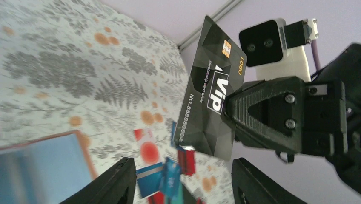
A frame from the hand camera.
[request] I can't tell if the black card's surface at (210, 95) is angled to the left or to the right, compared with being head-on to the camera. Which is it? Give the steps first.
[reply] Normal (right, down, forward): (0.63, -0.06, -0.78)
Result: right
